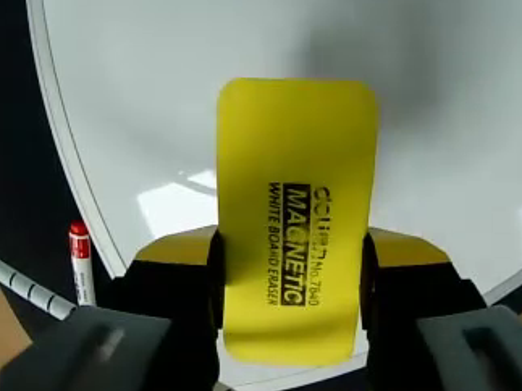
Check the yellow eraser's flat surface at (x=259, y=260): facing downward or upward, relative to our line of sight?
Down
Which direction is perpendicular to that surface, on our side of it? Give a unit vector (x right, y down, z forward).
x=-0.07, y=0.25, z=-0.97
